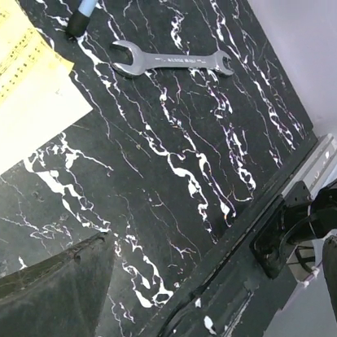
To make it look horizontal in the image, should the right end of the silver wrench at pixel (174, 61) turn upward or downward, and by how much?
Turn it 1° up.
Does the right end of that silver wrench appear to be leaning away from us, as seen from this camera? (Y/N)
Y
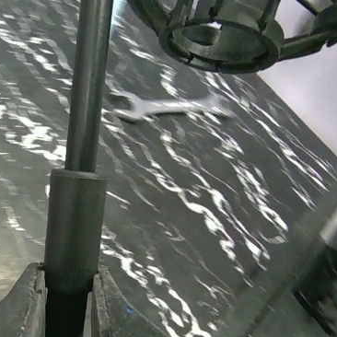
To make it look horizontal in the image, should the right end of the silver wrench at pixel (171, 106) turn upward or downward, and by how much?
Turn it 3° down.
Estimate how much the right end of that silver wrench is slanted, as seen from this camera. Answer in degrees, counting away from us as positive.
50
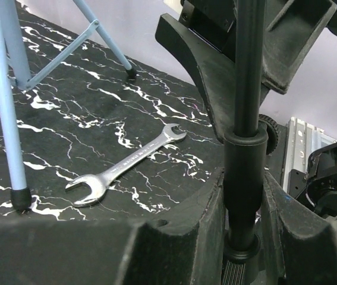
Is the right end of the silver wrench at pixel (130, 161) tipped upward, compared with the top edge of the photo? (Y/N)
Y
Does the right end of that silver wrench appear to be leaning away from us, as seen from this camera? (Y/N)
Y
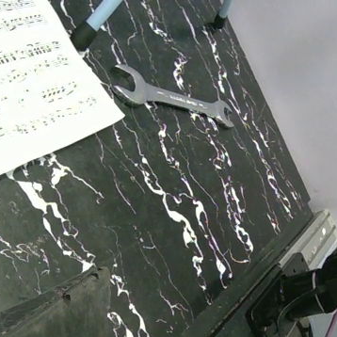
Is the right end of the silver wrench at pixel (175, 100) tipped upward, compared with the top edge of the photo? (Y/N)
N
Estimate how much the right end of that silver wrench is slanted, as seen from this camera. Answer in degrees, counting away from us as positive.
50
